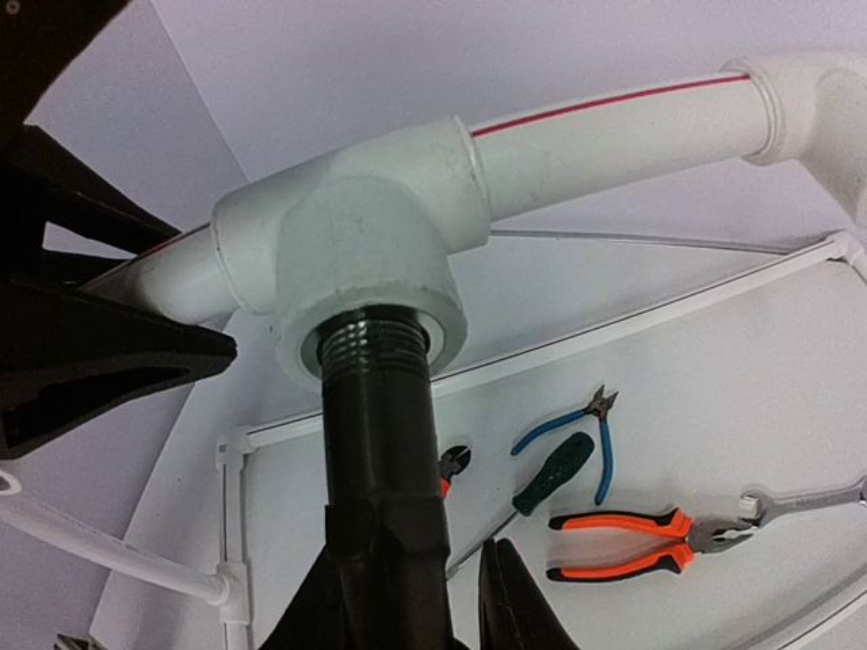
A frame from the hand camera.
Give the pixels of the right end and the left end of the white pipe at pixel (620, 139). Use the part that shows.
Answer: (764, 107) and (478, 178)
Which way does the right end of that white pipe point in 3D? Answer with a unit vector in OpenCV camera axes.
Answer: [0.95, -0.31, -0.08]
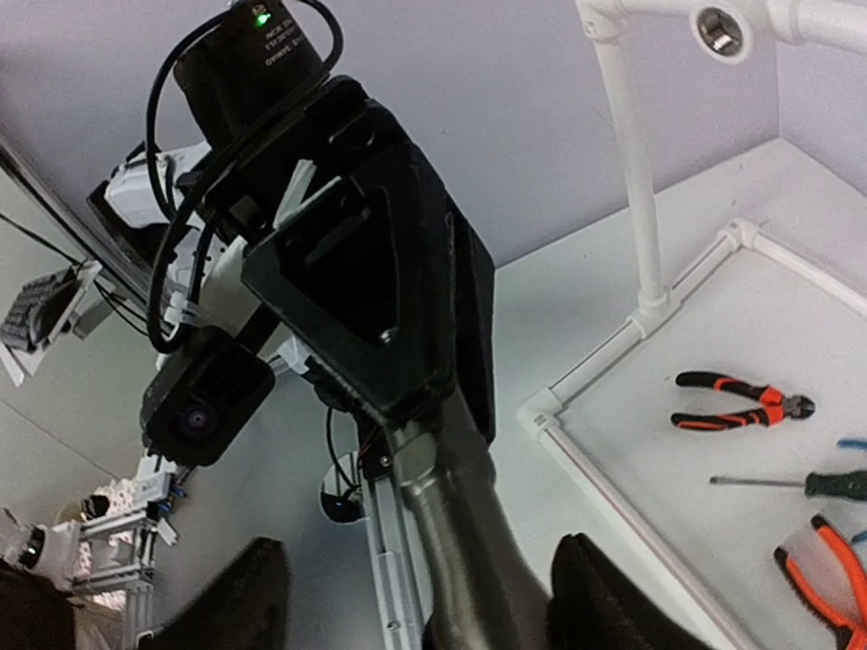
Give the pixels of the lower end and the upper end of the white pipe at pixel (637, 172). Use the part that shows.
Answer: (653, 308) and (609, 39)
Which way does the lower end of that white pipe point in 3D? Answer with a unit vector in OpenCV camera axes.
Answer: [0.40, 0.60, 0.69]
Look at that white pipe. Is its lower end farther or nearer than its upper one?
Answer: farther
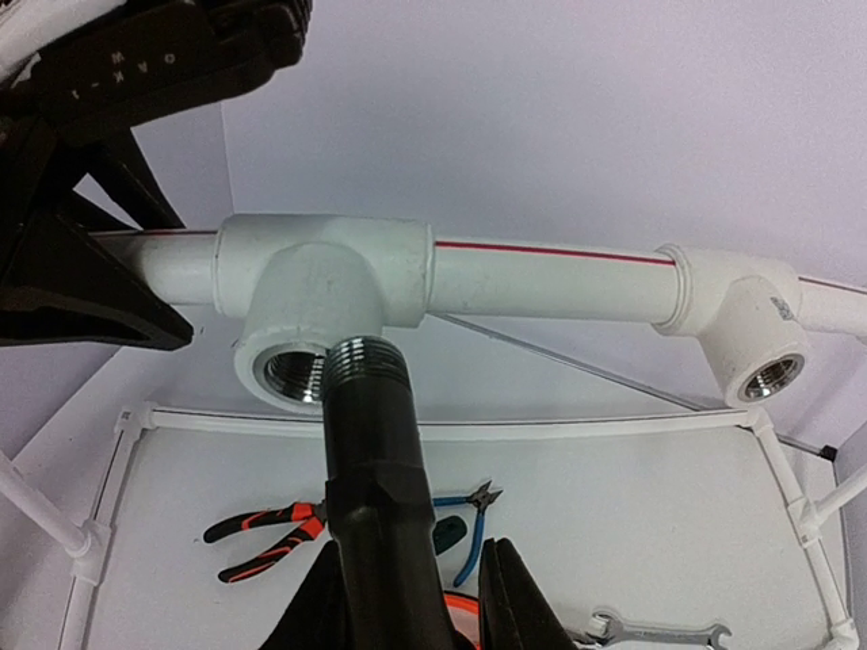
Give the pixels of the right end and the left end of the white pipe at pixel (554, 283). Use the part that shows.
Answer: (677, 293) and (430, 275)
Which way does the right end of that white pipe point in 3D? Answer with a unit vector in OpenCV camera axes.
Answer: [0.99, 0.04, 0.11]
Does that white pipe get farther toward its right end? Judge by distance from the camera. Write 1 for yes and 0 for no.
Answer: 1
